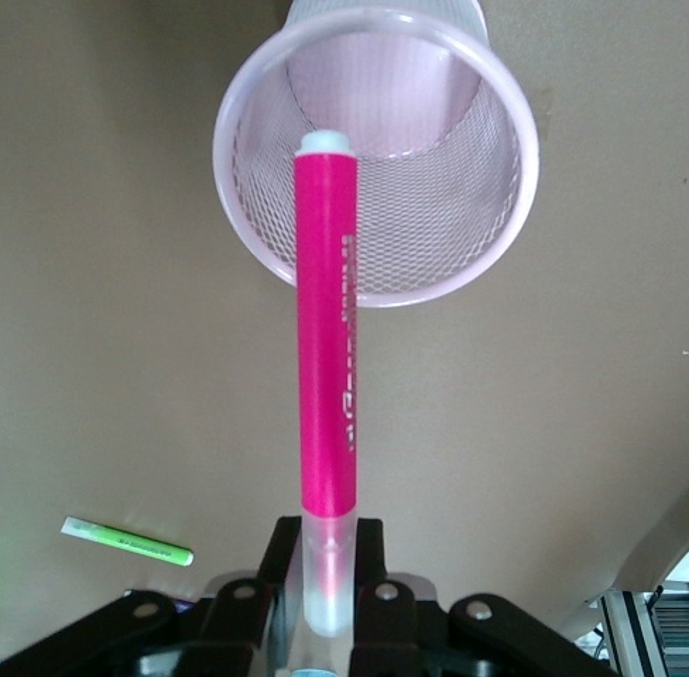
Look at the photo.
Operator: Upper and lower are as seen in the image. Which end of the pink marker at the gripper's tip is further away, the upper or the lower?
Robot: Lower
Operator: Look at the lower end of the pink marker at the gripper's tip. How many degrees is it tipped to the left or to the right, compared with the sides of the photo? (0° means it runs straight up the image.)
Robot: Right by 1°
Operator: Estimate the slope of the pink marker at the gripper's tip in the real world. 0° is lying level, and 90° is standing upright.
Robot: 30°
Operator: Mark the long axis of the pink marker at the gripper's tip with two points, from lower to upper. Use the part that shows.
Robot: x=331, y=635 and x=322, y=131
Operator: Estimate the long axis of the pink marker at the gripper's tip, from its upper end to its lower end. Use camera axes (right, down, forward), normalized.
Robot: x=0.01, y=0.96, z=0.27
